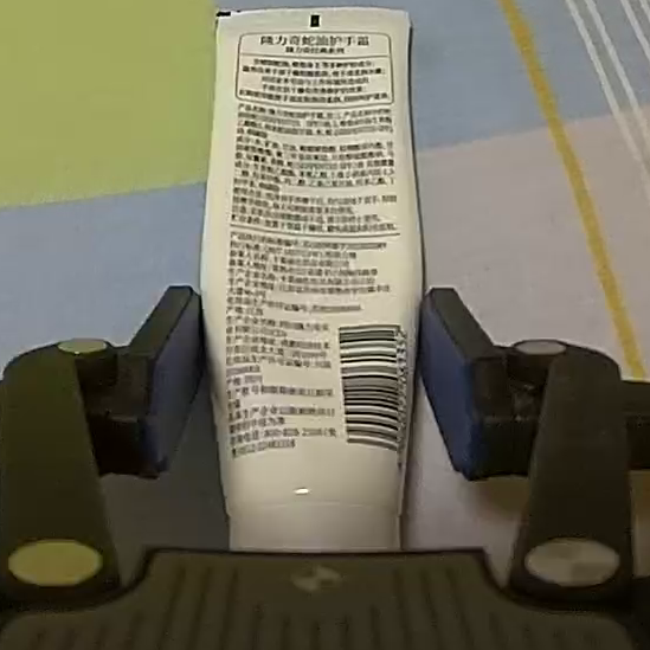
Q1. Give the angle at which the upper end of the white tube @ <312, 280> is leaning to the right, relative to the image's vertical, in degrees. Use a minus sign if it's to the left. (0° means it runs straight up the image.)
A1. -1

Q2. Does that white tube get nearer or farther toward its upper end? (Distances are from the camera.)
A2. farther

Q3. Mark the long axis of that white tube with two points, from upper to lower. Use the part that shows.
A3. <306, 8> and <319, 550>

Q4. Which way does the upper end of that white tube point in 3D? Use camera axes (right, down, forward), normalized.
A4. x=-0.03, y=-0.93, z=0.36

